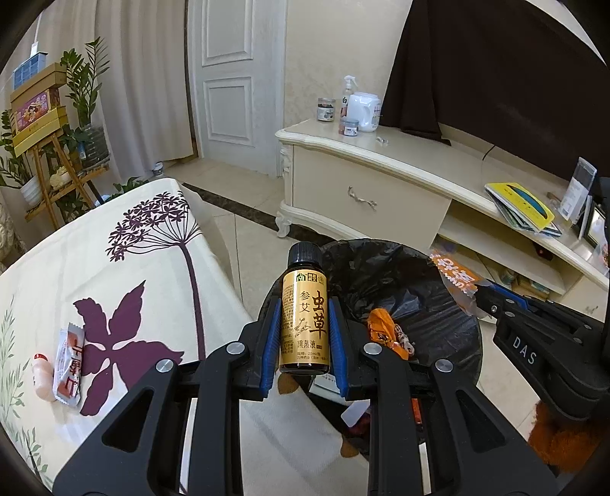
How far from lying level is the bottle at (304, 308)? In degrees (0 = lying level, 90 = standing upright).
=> 4 degrees
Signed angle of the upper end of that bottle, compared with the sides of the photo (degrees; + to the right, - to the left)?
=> -2
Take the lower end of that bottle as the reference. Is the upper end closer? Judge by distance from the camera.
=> nope
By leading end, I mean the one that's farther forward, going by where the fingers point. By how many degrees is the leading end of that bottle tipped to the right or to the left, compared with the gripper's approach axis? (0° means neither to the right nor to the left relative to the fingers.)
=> left by 2 degrees
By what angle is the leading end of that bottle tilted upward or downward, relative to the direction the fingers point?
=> up by 34 degrees
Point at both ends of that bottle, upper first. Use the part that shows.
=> (302, 241) and (306, 375)
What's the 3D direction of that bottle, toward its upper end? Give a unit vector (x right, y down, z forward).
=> (-0.02, -0.76, 0.65)
